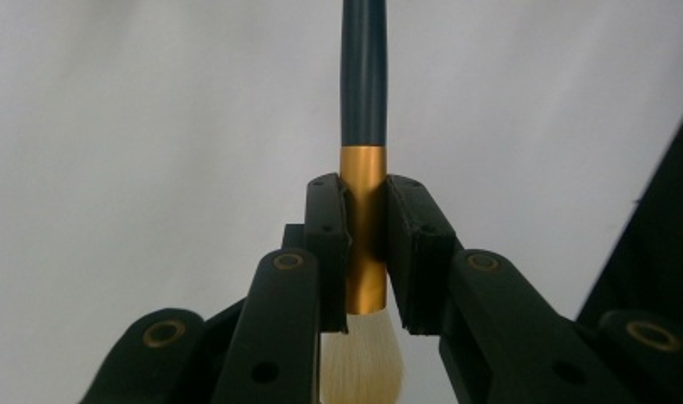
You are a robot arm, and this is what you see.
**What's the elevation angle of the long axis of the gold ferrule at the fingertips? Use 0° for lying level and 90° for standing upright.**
6 degrees

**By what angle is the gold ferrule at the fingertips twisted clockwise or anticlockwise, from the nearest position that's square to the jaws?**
anticlockwise by 3 degrees

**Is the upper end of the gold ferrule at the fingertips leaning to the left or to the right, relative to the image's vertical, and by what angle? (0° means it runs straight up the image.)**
to the left by 2 degrees

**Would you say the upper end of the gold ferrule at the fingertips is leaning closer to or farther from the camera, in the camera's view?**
closer to the camera

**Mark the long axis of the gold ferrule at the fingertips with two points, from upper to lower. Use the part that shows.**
364,146 and 370,313

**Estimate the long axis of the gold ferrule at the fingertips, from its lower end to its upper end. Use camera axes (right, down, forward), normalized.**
(-0.05, -0.98, -0.19)

